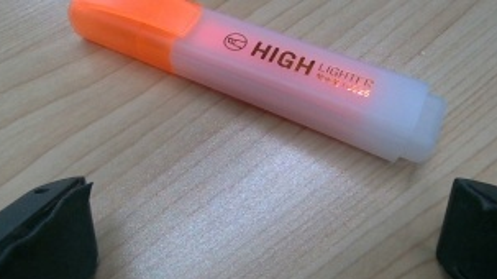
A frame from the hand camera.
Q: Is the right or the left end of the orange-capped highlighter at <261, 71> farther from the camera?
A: Left.
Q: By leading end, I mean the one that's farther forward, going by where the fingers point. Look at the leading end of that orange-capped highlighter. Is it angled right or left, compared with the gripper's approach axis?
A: Left.
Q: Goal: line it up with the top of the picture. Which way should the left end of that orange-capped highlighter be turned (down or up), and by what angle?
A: Turn it 19 degrees down.
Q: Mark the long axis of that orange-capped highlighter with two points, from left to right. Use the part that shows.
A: <69, 5> and <440, 133>
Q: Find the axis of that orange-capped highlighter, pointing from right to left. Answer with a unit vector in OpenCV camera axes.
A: x=-0.92, y=-0.35, z=0.20
